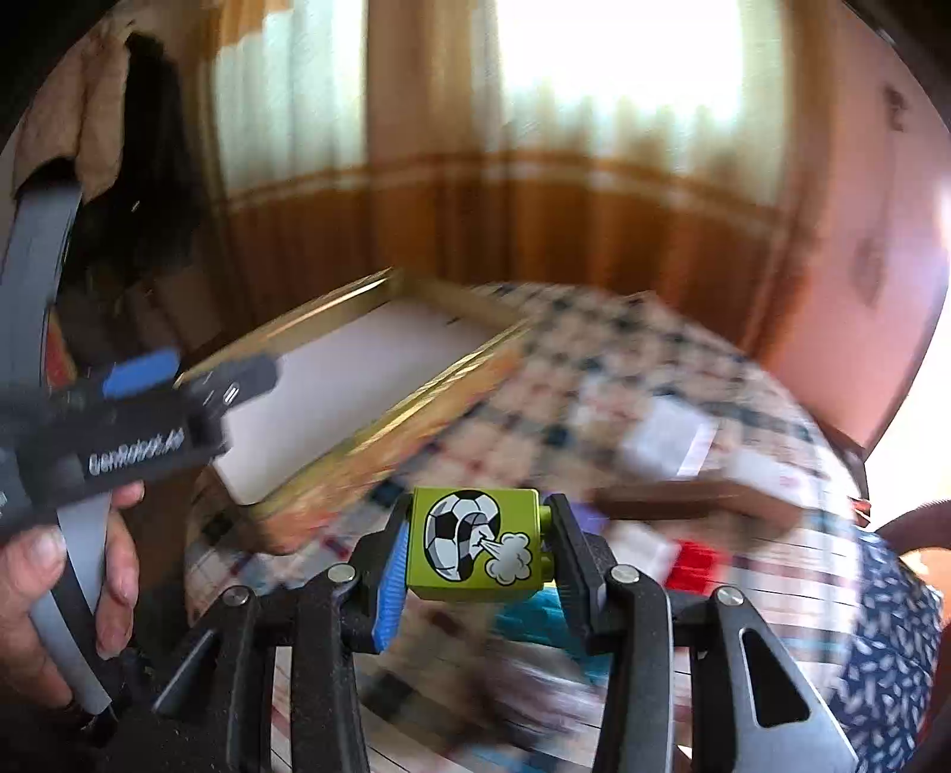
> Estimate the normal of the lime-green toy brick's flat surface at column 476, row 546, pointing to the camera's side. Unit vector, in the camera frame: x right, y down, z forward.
[-0.01, -0.65, -0.76]
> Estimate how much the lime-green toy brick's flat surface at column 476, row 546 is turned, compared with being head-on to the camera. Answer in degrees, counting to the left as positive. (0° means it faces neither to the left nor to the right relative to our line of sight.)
0
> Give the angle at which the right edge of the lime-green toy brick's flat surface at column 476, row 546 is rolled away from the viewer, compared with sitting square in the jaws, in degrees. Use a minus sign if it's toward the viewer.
0
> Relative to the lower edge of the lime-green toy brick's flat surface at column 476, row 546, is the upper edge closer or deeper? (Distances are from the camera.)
Deeper.
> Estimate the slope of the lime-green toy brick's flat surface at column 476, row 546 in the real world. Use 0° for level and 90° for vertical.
10 degrees.
